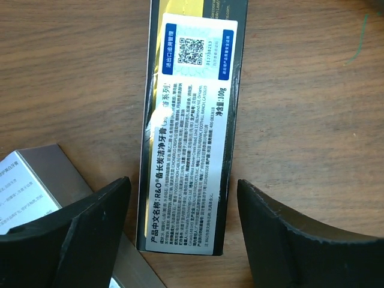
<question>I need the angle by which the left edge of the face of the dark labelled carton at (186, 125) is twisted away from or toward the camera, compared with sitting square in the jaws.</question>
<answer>0°</answer>
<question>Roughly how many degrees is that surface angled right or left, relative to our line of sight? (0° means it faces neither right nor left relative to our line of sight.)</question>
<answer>left by 1°</answer>
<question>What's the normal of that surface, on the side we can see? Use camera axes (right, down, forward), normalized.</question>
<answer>(0.00, 0.10, -1.00)</answer>
